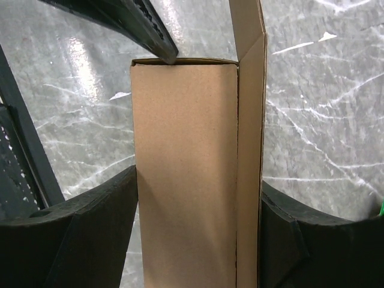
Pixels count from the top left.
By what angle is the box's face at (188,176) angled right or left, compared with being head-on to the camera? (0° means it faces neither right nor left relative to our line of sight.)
left by 1°
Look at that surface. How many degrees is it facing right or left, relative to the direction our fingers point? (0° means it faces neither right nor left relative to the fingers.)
right by 3°
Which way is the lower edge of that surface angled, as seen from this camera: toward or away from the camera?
away
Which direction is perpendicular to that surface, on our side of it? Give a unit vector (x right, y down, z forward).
x=0.00, y=0.15, z=-0.99
